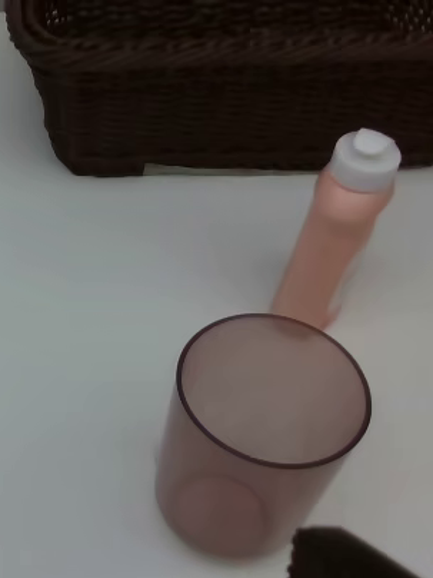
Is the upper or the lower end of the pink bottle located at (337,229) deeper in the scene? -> lower
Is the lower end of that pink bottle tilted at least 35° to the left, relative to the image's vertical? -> no
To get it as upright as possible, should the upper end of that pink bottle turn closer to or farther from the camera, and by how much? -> turn it farther from the camera by 2°
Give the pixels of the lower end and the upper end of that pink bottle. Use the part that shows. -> (299,321) and (377,131)
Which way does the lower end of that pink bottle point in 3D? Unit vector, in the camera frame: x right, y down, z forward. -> (-0.17, 0.66, 0.73)
